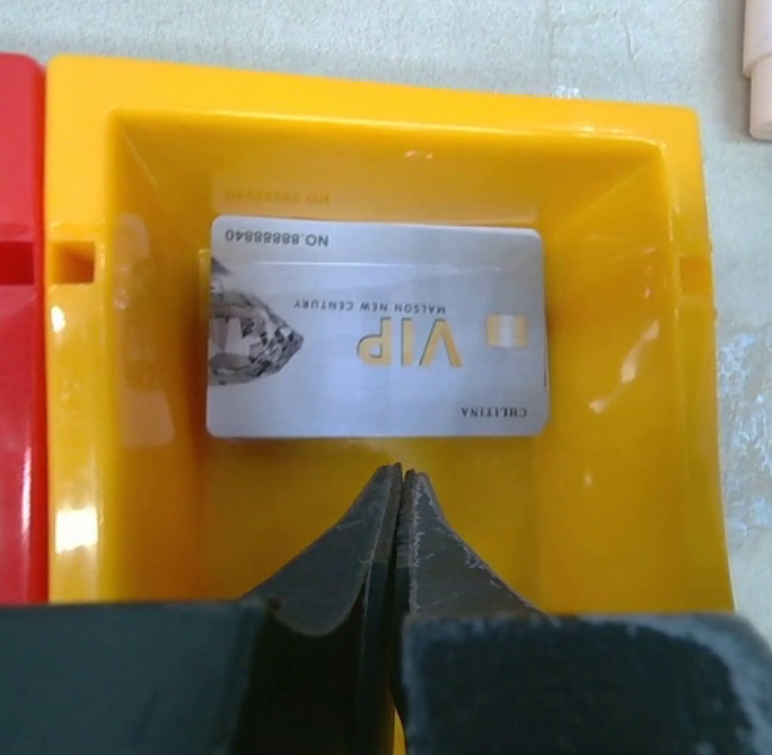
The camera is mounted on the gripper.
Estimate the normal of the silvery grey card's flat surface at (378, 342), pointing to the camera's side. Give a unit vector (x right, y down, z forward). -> (0.13, -0.03, -0.99)
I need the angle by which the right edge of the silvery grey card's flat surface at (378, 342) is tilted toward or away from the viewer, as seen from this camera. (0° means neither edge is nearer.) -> away from the viewer by 7 degrees
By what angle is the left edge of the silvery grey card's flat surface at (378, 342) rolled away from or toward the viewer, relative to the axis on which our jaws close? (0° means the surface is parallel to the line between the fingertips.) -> toward the viewer by 11 degrees
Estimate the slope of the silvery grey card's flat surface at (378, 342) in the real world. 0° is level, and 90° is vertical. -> 6 degrees
